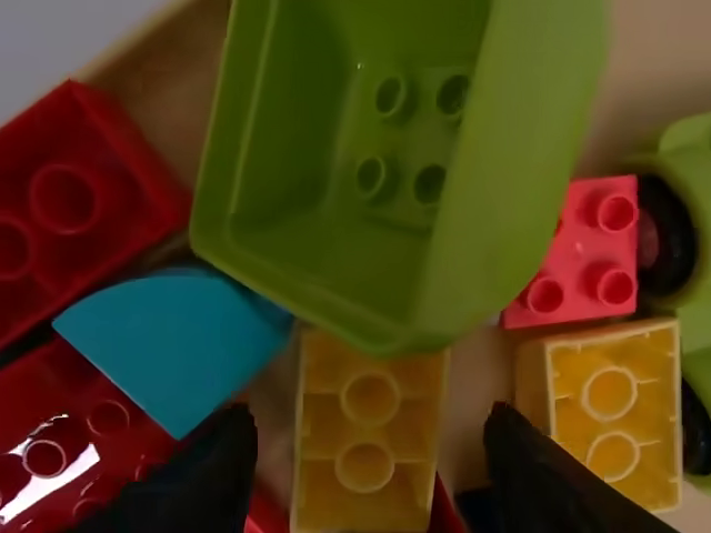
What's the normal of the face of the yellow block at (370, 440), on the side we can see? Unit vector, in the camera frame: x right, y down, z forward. [0.01, 0.09, -1.00]
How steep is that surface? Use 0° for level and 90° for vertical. 3 degrees
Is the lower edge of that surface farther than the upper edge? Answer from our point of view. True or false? true
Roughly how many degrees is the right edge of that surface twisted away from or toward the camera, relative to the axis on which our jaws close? 2 degrees away from the camera
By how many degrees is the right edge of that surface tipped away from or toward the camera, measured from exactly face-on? 3 degrees away from the camera
